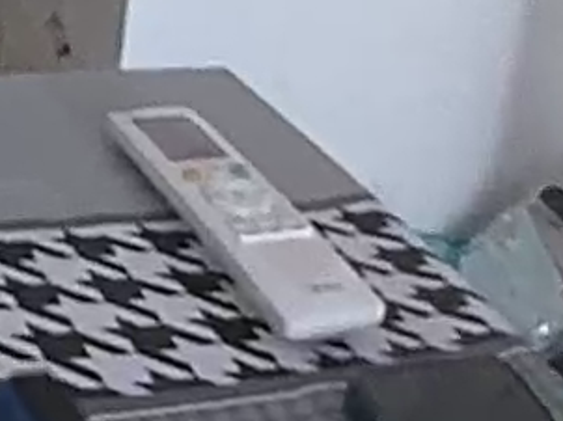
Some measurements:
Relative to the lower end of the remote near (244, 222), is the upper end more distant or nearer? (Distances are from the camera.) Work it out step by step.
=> Ends: upper (121, 101); lower (361, 346)
Axis, lower to upper (right, down, forward): x=-0.53, y=-0.46, z=0.71
Result: More distant
